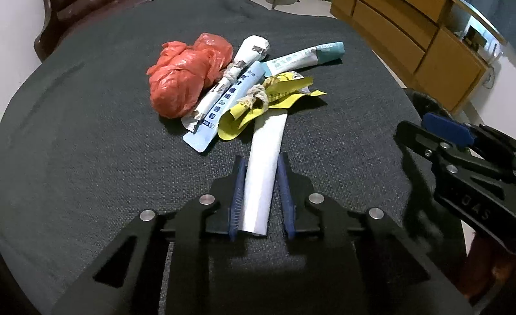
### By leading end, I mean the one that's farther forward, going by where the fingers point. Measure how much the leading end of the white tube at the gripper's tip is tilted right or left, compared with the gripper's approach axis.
Right by 10 degrees.

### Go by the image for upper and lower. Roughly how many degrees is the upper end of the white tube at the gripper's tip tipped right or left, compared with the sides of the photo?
Right by 9 degrees.

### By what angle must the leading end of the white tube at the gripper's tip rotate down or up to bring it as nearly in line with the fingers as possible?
Turn it down by 34 degrees.

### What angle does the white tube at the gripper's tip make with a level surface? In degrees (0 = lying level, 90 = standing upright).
3 degrees.

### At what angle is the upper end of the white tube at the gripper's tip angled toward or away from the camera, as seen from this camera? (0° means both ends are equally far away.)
Away from the camera by 26 degrees.

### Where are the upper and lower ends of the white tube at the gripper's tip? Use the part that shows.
x=271, y=107 and x=252, y=233

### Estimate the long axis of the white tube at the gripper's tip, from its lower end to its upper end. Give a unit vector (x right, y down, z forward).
(0.15, -0.88, 0.46)

